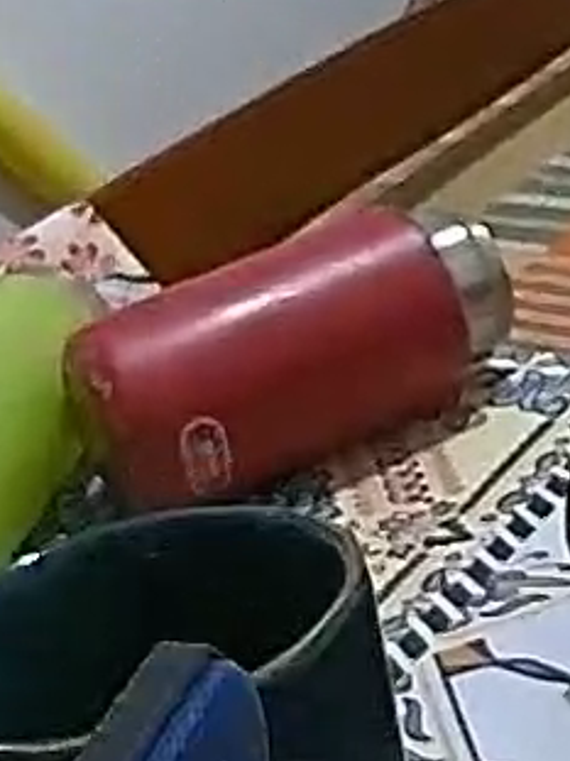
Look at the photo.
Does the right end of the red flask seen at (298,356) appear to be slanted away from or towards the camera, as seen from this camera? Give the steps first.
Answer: Ends: right (503,266); left (94,447)
Axis, left to right (right, down, forward): [0.88, -0.39, 0.28]
Result: Away
